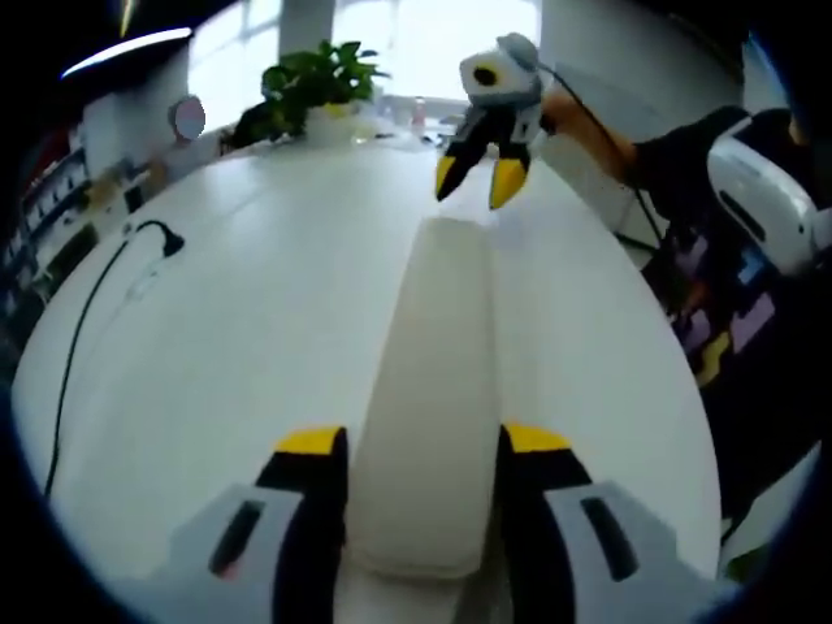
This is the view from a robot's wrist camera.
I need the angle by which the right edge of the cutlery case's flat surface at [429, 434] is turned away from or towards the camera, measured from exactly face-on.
4° away
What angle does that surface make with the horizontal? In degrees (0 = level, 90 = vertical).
2°
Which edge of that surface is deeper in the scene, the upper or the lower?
Upper
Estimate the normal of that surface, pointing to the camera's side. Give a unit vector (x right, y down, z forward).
x=0.03, y=-0.73, z=-0.68
